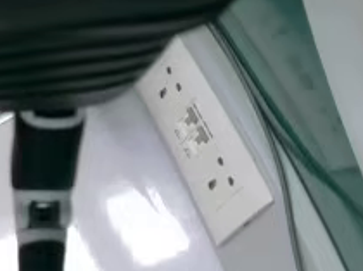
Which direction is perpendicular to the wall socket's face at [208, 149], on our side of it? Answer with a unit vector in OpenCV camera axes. [-0.49, -0.12, -0.86]
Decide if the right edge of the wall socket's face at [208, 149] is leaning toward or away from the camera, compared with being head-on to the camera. Toward the camera
